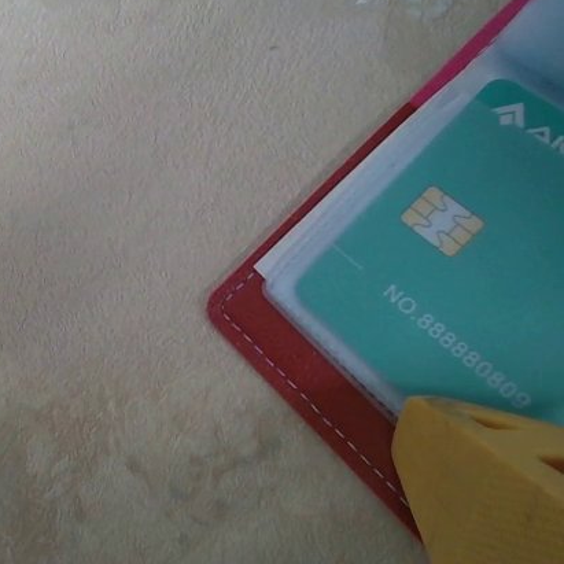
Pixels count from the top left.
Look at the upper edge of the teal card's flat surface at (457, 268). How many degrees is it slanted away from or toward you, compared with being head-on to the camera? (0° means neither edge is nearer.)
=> Away from me by 8 degrees.
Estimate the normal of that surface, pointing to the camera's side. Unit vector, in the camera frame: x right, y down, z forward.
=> (-0.02, -0.10, -0.99)
